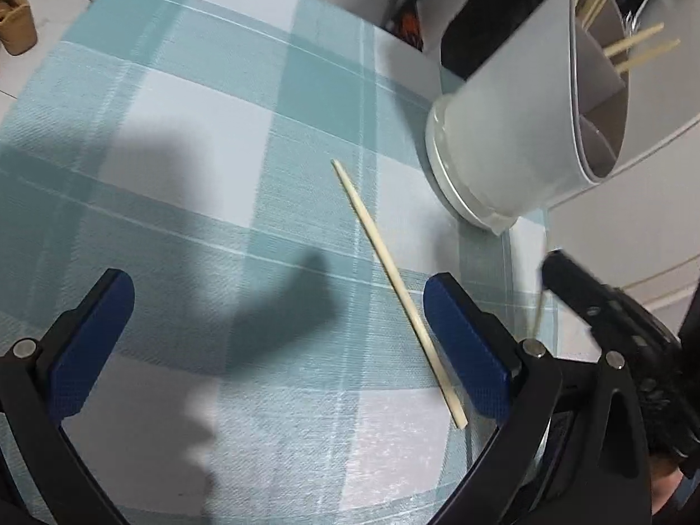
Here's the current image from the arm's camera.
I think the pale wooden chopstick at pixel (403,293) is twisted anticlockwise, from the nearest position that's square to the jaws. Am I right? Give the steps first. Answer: Ends: upper (333,160); lower (463,427)
Axis, lower to upper (right, down, forward): x=-0.46, y=-0.88, z=-0.11
Fingers: x=-0.21, y=-0.48, z=0.85
Result: yes
